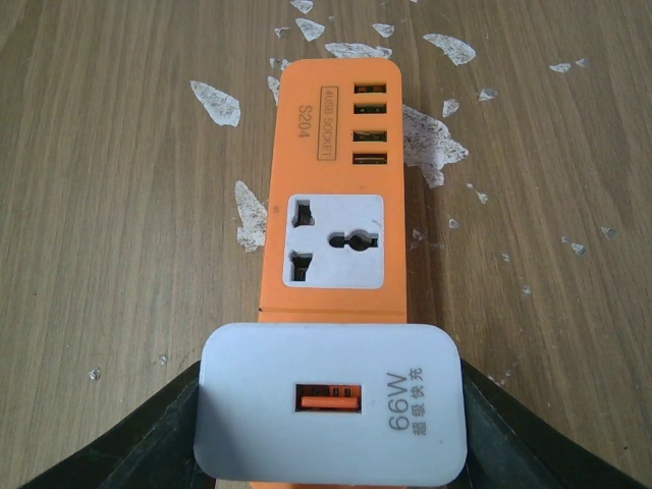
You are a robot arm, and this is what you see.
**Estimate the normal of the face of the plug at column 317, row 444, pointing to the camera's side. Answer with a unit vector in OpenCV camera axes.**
(-0.05, -0.25, -0.97)

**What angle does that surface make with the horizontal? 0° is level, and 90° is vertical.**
4°

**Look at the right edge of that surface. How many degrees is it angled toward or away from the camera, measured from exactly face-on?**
4° toward the camera

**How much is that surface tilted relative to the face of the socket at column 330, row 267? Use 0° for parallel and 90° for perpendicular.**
4°

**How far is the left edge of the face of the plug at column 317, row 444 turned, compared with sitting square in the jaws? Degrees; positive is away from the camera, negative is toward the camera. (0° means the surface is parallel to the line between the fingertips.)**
2

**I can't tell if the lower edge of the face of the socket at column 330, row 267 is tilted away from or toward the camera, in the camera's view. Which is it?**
toward the camera

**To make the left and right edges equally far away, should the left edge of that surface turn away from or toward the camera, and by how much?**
turn it 5° toward the camera

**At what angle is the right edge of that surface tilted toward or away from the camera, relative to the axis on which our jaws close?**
5° toward the camera

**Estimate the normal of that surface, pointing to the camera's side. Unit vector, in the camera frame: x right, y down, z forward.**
(-0.09, -0.31, -0.95)

